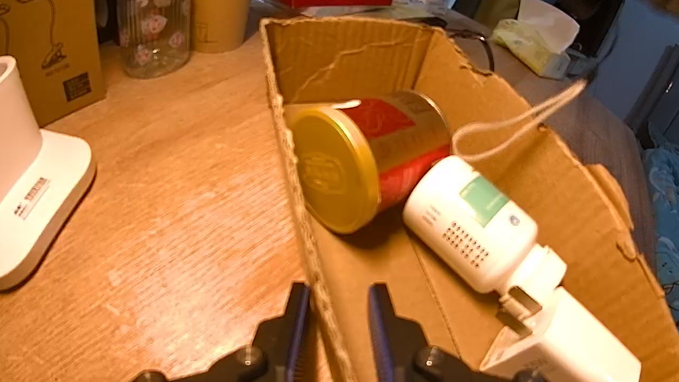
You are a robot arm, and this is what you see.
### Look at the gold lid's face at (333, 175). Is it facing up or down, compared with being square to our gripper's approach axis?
Down

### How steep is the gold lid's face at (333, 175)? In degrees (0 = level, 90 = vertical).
83°

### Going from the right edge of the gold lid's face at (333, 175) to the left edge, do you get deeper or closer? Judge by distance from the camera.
Deeper

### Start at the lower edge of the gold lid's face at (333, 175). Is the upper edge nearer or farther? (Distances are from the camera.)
Nearer

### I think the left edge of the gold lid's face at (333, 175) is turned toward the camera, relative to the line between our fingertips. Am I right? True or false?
False

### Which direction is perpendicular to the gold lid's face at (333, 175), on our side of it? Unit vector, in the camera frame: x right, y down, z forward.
(-0.63, 0.37, -0.68)

